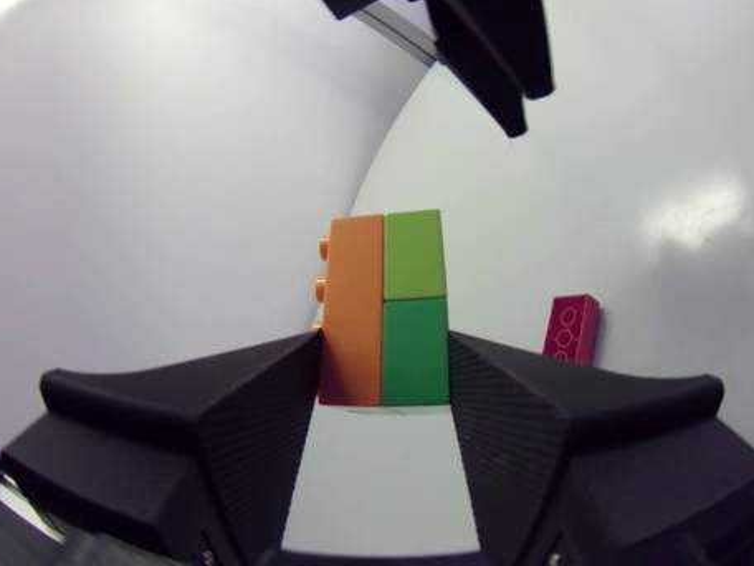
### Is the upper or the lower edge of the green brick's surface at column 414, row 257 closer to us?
the lower edge

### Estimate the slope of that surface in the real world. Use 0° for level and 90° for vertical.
50 deg

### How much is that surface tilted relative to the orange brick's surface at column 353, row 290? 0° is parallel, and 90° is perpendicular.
0 deg

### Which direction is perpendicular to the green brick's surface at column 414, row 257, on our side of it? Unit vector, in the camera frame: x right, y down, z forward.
x=-0.17, y=-0.30, z=-0.94

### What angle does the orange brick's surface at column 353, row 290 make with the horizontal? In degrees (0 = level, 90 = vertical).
50 deg

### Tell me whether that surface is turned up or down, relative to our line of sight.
up

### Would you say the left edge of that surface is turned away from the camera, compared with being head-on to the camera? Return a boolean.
true

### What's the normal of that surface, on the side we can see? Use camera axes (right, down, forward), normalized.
x=-0.17, y=-0.31, z=-0.94

